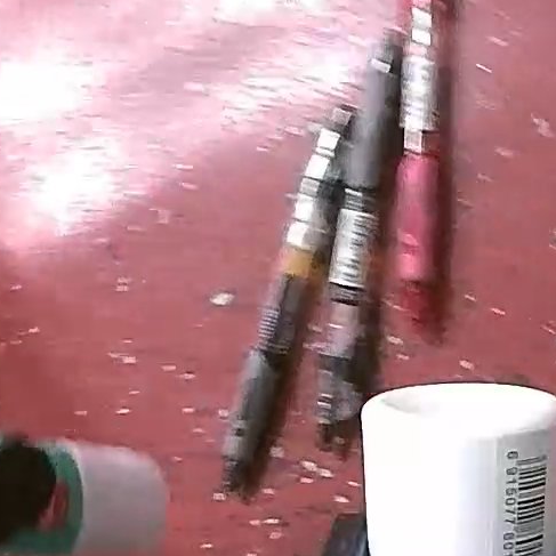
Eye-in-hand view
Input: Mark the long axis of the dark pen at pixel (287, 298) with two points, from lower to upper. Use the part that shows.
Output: (237, 493) and (347, 107)
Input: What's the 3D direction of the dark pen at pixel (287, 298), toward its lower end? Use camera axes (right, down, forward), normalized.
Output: (-0.28, 0.96, 0.03)
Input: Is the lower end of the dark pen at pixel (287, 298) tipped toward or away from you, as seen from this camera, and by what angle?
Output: 3° away
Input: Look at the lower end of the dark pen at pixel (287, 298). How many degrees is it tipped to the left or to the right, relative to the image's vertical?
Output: 16° left
